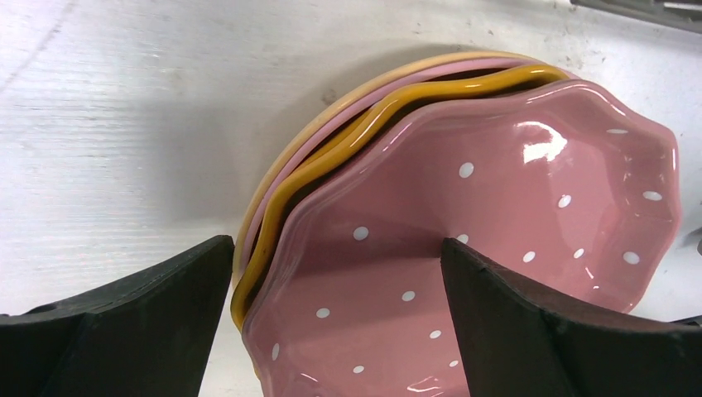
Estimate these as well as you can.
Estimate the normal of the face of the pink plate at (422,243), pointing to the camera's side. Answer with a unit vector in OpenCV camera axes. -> [0.26, 0.46, -0.85]
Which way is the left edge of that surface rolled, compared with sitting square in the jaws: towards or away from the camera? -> Towards
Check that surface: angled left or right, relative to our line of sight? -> Right
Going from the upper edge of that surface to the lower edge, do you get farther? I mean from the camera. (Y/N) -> Y
